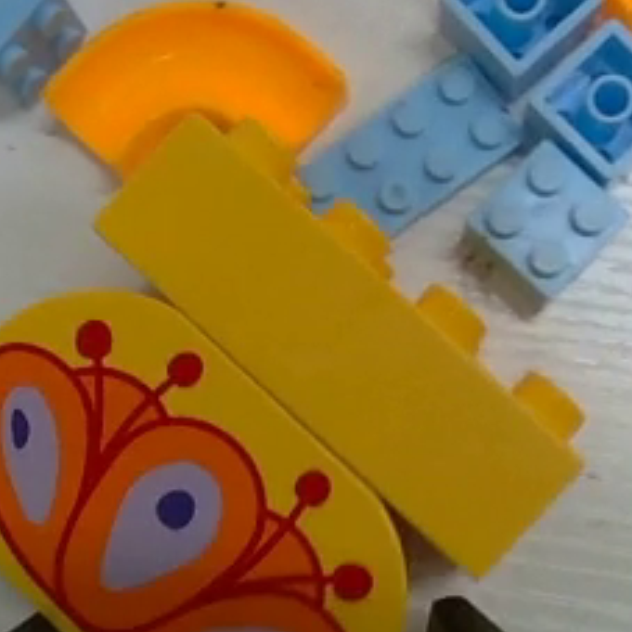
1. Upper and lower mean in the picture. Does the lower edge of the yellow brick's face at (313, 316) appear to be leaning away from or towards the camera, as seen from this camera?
Towards the camera
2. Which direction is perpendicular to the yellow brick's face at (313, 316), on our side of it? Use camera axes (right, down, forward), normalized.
[-0.05, -0.19, -0.98]
